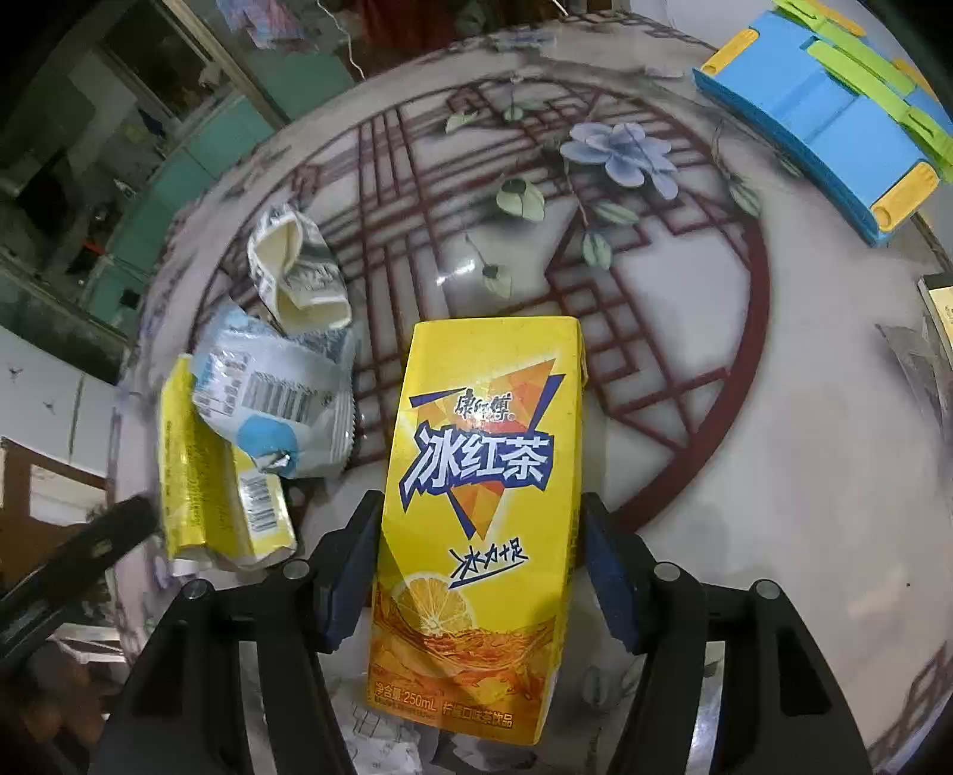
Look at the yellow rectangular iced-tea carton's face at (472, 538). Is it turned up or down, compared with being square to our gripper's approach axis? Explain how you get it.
Normal (right, down, forward): (-0.23, -0.36, -0.90)
Fingers: (0.00, -0.22, 0.98)
Result: Up.
